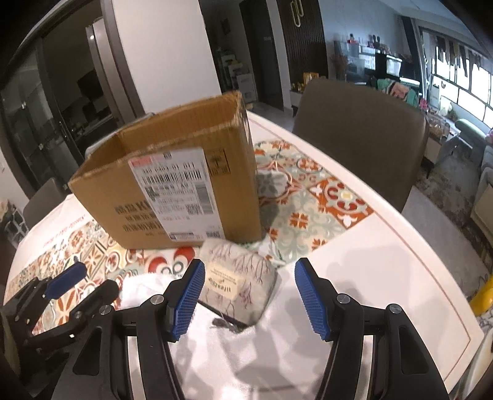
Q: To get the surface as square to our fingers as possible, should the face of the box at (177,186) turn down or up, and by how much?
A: turn it up by 33°
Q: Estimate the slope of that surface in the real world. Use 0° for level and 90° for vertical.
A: 90°
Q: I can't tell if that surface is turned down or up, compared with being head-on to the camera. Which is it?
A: down
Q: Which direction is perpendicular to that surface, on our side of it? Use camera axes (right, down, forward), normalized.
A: (0.00, 0.70, -0.71)
